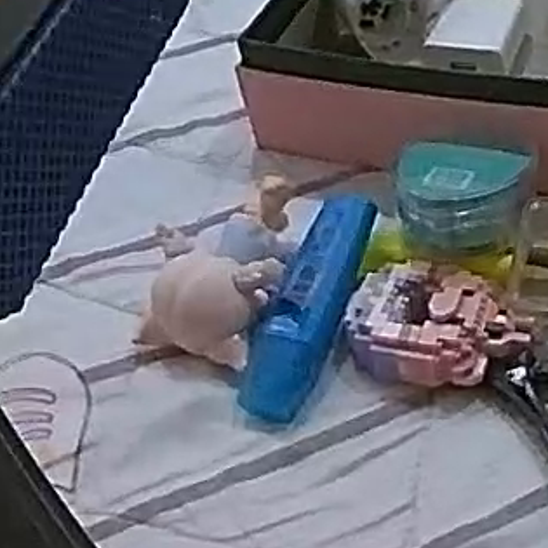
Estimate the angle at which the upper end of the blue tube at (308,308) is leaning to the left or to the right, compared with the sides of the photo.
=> Right by 23 deg.
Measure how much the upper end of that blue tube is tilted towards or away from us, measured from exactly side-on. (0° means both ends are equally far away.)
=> Away by 26 deg.
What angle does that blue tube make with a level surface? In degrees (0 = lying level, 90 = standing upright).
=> 9 deg.
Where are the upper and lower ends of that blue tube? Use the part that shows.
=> (355,194) and (261,420)
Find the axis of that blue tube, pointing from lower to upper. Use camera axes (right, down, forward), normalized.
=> [0.37, -0.81, 0.45]
